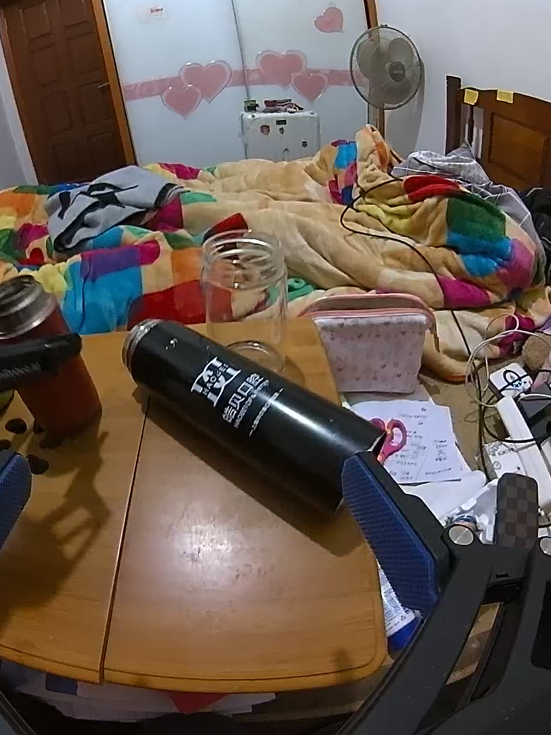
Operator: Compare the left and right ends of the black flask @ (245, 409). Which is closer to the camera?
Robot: Right.
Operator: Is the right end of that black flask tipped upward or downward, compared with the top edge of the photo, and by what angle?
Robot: 31° down.
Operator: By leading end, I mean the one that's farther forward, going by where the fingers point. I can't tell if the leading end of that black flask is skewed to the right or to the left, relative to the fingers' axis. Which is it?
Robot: Left.
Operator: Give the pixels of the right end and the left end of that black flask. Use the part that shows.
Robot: (362, 479) and (128, 337)
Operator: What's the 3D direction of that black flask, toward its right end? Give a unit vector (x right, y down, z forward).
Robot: [0.81, 0.41, -0.43]
